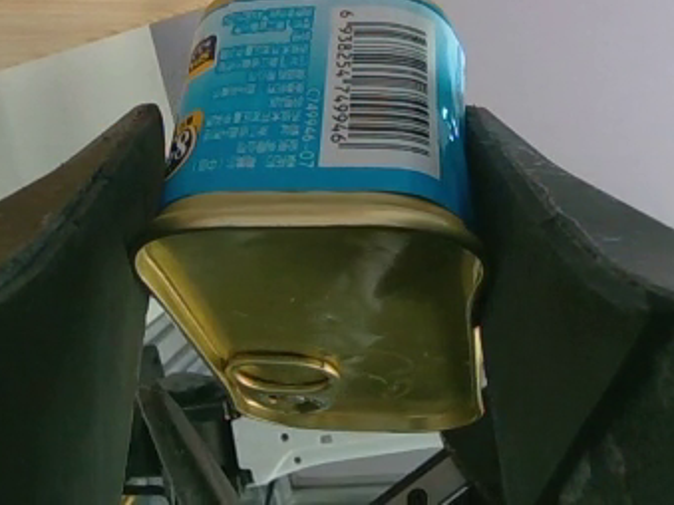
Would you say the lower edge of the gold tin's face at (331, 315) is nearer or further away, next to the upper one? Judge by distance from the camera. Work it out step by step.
Normal (right, down, forward): [-0.06, 0.89, -0.46]
Result: Further away
